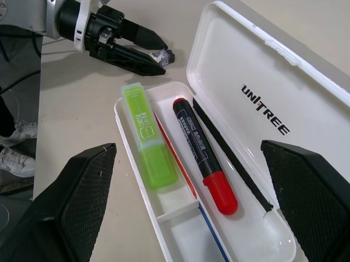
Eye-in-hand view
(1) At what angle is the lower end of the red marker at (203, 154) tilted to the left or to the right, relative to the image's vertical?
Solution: Right by 24°.
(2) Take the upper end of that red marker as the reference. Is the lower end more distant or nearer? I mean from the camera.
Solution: Nearer.
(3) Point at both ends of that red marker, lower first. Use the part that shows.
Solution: (231, 215) and (178, 98)
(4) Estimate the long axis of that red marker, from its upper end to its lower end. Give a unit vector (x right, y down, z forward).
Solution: x=0.30, y=0.77, z=-0.57
